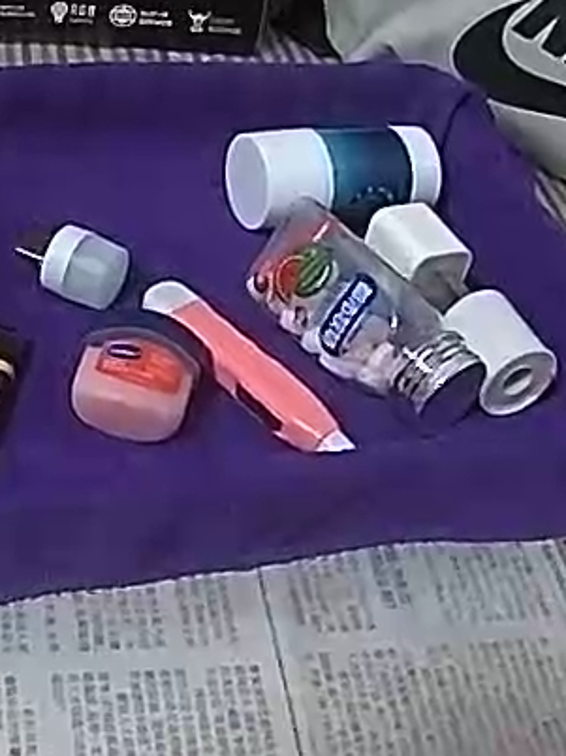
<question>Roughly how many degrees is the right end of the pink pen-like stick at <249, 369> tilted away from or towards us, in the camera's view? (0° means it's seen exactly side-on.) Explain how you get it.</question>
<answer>Ends: right <342, 459>; left <155, 281>
Axis, left to right (right, down, forward): (0.67, 0.63, -0.39)
Result: Towards by 25 degrees.</answer>
